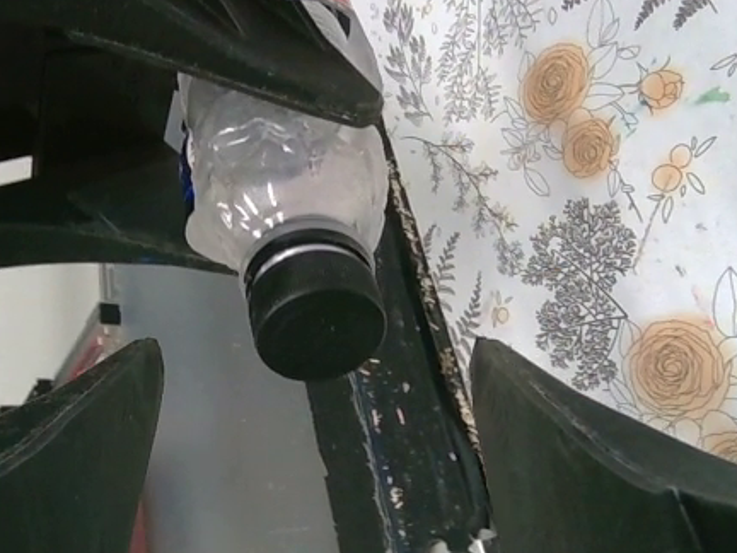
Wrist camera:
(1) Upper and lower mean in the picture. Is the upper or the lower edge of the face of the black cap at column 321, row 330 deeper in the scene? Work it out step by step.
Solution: Normal (right, down, forward): x=0.18, y=0.56, z=-0.81
Result: lower
